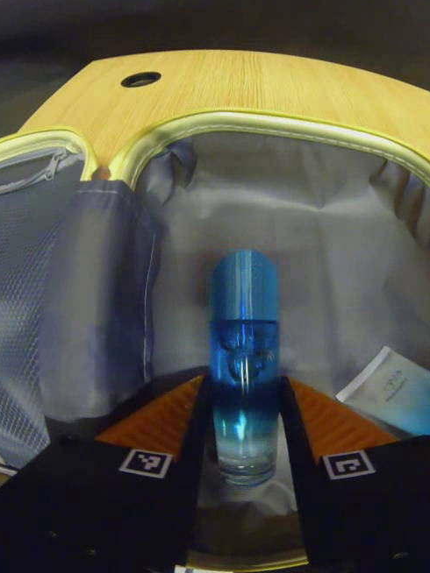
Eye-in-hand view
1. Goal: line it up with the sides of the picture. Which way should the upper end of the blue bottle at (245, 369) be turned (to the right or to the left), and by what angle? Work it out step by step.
Ends: upper (244, 250); lower (247, 485)
Result: turn it to the right by 1°
